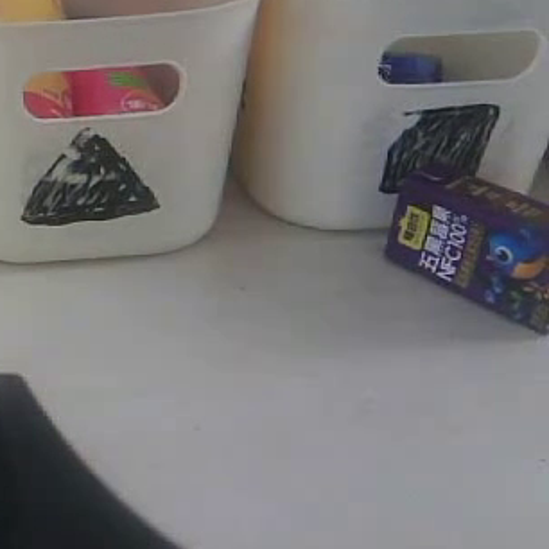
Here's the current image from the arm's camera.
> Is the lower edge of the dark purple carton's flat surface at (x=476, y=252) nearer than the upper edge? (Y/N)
N
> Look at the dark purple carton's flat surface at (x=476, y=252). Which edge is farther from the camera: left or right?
The left edge
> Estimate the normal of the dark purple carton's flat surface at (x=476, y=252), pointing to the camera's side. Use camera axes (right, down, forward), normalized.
[-0.69, 0.33, -0.64]
